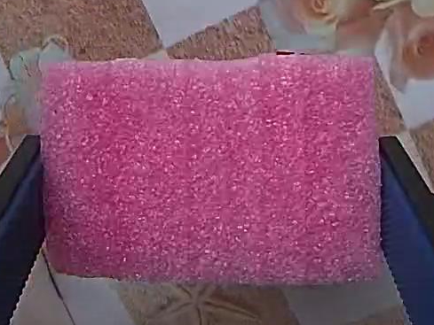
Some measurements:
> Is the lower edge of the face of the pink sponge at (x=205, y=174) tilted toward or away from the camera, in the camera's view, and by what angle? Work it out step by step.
Normal (right, down, forward): [-0.11, 0.10, -0.99]
Result: Away from the camera by 7°
